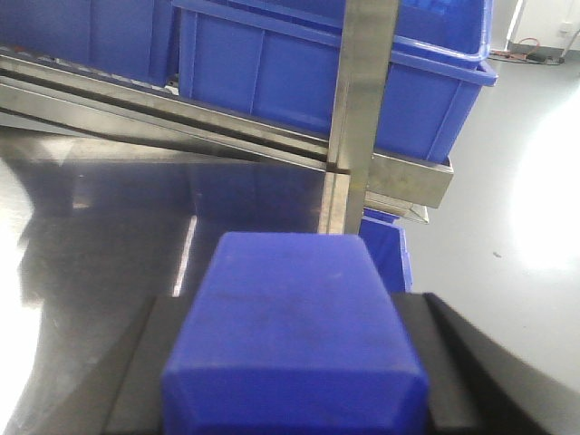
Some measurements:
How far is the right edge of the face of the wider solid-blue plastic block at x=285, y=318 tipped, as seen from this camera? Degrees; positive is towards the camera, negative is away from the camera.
1

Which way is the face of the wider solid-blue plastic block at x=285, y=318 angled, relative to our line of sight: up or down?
Up.

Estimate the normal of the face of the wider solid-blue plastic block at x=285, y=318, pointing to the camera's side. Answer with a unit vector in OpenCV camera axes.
(0.00, -0.92, -0.39)

